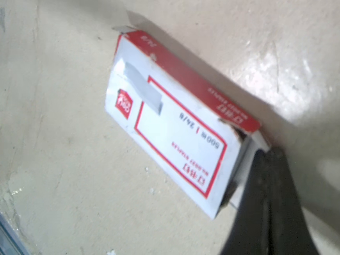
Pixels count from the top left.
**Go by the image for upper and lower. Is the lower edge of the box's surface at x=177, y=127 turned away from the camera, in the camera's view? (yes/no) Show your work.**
Normal (right, down, forward): x=-0.69, y=0.37, z=-0.62
Result: Yes

